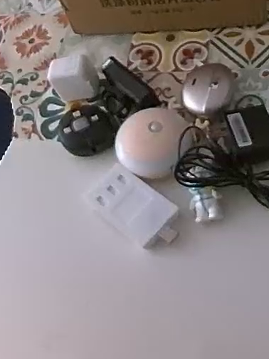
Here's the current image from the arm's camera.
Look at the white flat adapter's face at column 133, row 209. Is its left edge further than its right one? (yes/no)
Yes.
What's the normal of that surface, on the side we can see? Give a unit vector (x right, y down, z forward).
x=-0.28, y=-0.39, z=-0.88
